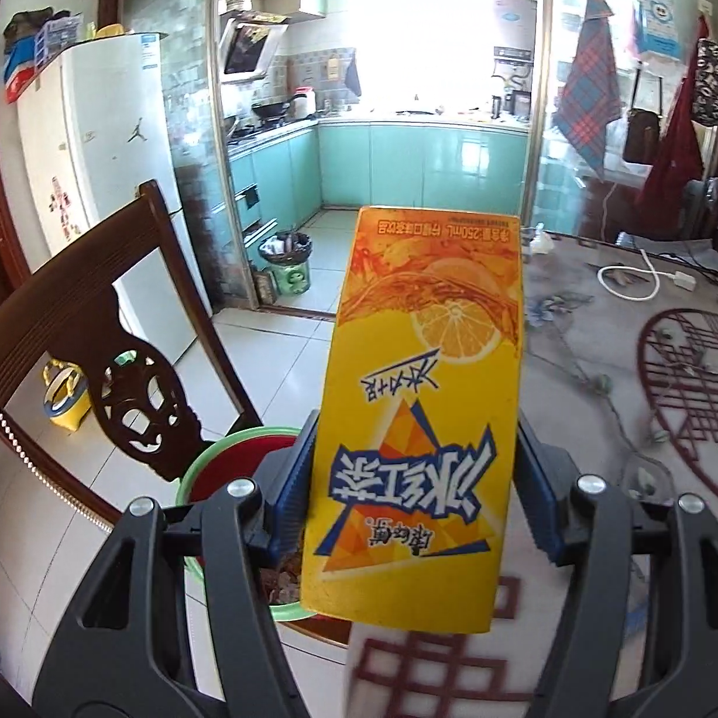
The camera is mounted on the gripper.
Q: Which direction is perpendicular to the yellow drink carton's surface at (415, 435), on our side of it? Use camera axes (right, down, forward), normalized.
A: [-0.21, -0.29, -0.93]
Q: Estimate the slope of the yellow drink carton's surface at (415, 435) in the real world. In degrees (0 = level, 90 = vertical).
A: 29°
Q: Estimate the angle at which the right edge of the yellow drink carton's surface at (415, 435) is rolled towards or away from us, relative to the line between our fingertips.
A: 4° towards
